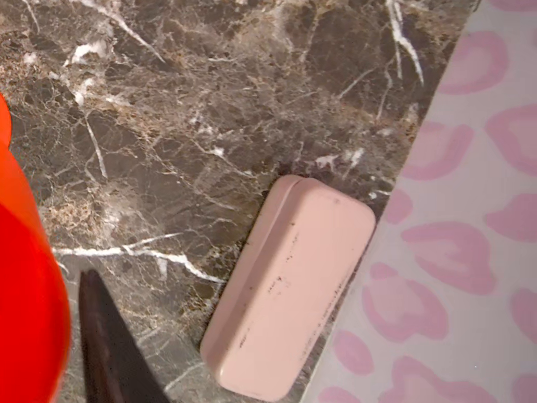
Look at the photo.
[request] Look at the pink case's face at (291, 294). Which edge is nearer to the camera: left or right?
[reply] Left.
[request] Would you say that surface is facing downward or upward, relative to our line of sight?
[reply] Down.
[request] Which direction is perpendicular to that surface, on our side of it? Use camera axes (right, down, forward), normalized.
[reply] x=0.60, y=0.37, z=-0.70
